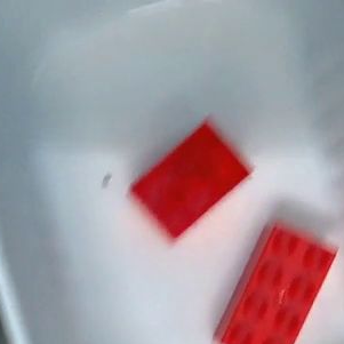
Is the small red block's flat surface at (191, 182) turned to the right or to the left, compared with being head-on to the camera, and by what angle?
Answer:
5 deg right.
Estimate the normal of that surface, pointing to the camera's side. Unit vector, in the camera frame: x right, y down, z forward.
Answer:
x=0.05, y=-0.14, z=-0.99
